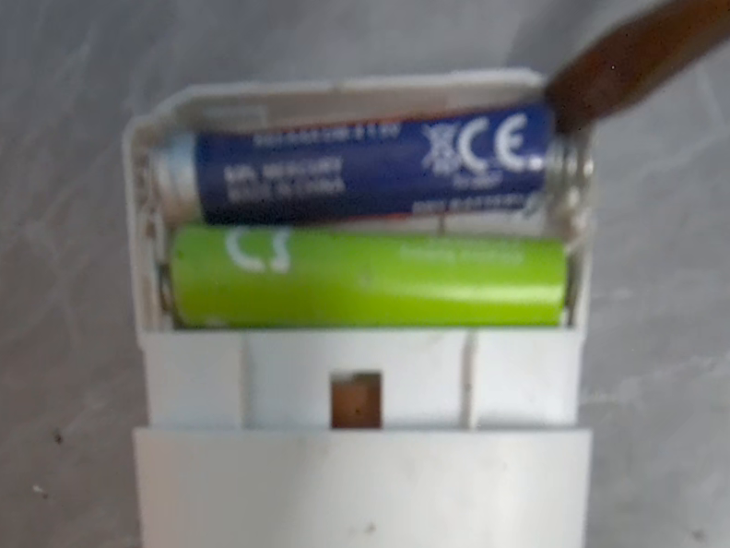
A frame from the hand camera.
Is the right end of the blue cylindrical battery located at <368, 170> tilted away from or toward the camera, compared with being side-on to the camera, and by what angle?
toward the camera by 4°

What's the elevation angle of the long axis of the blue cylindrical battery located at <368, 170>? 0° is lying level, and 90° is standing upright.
10°

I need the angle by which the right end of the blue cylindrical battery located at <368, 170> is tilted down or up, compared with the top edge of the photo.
up by 6°

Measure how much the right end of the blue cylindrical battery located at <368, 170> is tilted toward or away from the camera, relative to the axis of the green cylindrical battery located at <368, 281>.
toward the camera by 2°

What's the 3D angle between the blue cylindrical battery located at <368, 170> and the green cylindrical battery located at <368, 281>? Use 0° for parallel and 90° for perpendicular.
6°

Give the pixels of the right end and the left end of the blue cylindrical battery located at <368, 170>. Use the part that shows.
<587, 149> and <155, 191>

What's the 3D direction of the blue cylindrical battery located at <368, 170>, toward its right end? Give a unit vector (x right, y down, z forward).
[0.99, -0.07, -0.08]

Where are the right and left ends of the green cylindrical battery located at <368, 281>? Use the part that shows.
<567, 284> and <168, 278>

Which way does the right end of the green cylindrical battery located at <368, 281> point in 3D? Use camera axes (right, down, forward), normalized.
[1.00, 0.01, -0.03]

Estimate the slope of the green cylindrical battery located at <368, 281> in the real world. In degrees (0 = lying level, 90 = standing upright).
13°

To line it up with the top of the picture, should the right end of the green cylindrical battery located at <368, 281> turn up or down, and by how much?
turn it up by 1°

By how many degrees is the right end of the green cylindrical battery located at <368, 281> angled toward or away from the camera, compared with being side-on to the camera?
toward the camera by 2°

